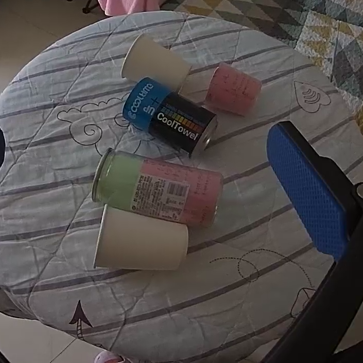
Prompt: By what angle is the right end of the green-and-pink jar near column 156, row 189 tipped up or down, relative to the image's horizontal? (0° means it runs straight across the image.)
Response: 14 degrees down

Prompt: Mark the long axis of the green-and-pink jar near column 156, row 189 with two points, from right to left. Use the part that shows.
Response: column 218, row 202 and column 96, row 172

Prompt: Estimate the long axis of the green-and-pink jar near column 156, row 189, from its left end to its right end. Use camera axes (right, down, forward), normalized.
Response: (0.97, 0.24, 0.01)

